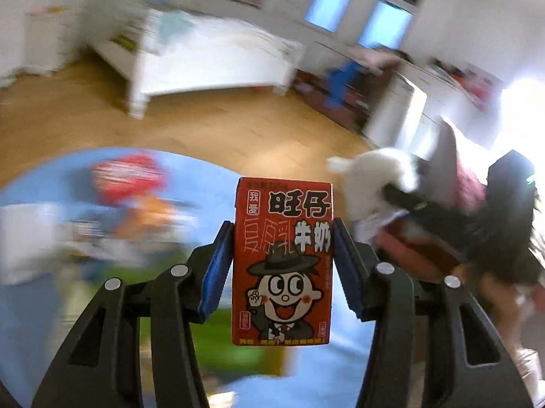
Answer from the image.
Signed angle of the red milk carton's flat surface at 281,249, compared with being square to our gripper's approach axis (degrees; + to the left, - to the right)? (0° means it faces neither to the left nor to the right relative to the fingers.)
-4
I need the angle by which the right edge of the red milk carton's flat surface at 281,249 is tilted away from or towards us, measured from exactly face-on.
away by 4°
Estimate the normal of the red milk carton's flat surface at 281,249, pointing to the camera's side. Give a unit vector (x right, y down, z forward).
x=0.03, y=-0.26, z=-0.97
